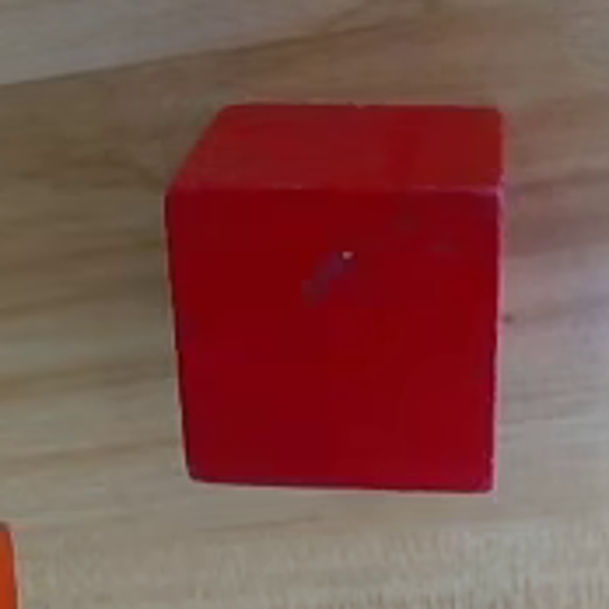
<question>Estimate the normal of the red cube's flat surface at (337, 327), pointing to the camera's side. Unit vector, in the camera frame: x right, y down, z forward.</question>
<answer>(-0.15, 0.39, -0.91)</answer>
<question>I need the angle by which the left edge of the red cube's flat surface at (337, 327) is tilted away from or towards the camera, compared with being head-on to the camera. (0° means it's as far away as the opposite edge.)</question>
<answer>8° away</answer>
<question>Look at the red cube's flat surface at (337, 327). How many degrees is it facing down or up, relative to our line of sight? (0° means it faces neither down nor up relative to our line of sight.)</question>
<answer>24° down</answer>
